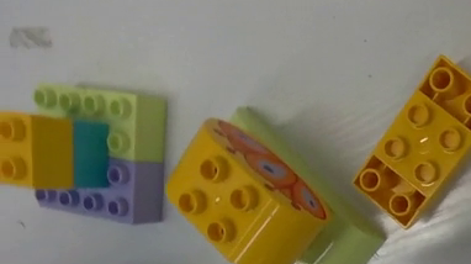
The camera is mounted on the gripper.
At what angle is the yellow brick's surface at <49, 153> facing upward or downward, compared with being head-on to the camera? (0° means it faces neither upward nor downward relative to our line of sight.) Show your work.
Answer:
Normal (right, down, forward): [0.79, 0.05, -0.61]
Result: Down by 4°
